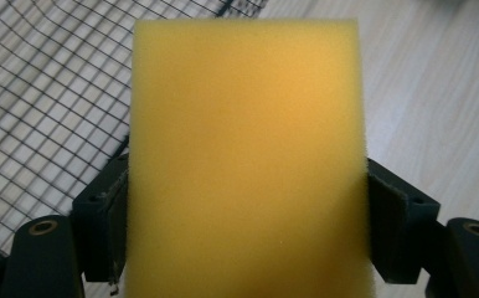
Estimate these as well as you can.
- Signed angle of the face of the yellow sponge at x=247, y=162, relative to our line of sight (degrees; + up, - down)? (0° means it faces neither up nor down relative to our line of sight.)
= 1
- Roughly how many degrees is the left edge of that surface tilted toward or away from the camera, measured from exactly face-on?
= Toward by 7 degrees
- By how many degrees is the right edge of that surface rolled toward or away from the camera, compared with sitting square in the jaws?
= Away by 1 degree
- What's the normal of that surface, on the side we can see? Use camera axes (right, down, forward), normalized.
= x=0.10, y=-0.06, z=-0.99
